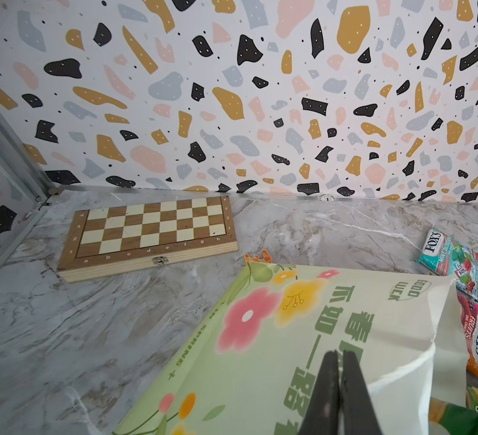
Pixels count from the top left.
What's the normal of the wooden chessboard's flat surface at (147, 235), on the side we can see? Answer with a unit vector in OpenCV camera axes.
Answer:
[-0.08, -0.70, -0.71]
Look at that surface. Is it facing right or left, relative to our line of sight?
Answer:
Left.
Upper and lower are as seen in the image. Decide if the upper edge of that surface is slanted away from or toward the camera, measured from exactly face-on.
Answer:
Away from the camera.
